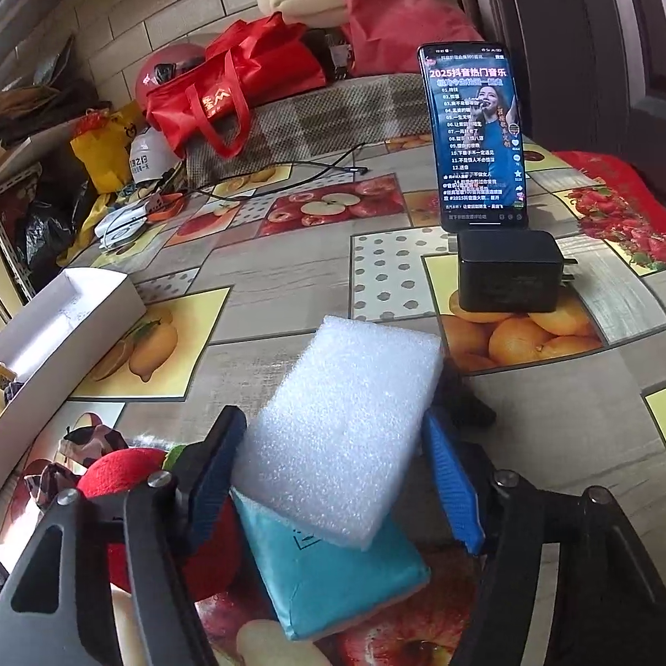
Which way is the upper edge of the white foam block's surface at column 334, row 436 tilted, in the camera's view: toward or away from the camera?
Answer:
Away
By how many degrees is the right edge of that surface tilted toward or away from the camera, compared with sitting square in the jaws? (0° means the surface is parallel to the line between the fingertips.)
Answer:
Toward by 6 deg
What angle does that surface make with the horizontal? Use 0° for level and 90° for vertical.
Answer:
8 deg
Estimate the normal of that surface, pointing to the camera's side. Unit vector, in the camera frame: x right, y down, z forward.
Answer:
(-0.10, -0.71, -0.70)
